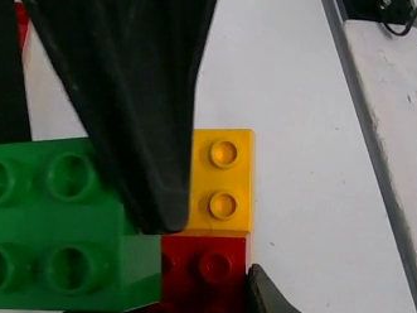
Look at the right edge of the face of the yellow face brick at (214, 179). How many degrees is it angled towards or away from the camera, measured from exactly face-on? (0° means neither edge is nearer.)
towards by 5 deg
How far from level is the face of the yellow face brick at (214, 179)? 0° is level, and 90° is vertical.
33 deg
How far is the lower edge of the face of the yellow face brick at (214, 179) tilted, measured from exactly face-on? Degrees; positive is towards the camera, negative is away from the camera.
4
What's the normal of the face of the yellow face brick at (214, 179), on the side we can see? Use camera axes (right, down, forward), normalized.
(-0.11, -0.12, -0.99)
